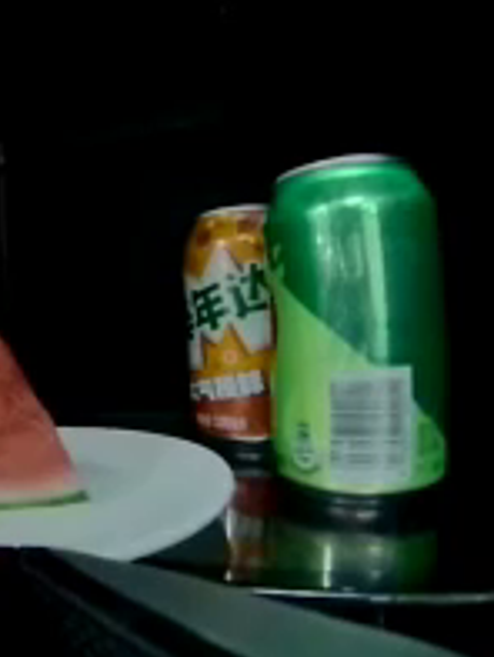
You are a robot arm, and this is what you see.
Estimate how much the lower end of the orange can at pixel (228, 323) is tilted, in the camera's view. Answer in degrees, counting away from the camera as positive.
2

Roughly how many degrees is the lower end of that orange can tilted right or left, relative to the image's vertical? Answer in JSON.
{"direction": "right", "degrees": 3}

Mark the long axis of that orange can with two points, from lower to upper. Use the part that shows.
(231, 441) and (220, 207)

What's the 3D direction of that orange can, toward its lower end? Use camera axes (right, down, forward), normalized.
x=0.04, y=1.00, z=0.04

